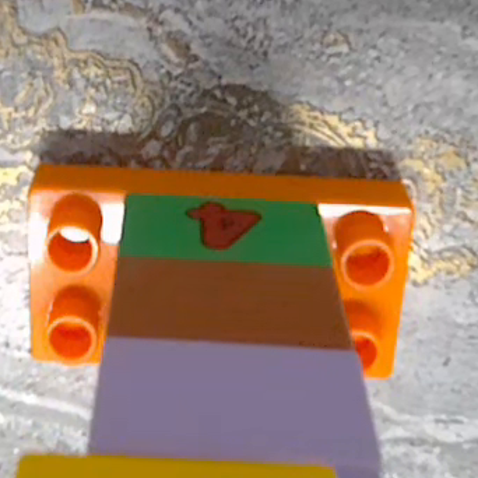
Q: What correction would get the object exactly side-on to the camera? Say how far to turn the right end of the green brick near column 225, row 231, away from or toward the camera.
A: Turn it 2° toward the camera.
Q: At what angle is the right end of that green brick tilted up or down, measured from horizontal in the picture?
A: 4° down.
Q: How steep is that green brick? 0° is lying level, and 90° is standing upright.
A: 1°.
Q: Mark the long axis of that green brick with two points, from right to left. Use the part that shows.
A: column 331, row 239 and column 120, row 223
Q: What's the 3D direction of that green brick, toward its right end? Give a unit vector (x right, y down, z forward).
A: x=1.00, y=0.07, z=0.05
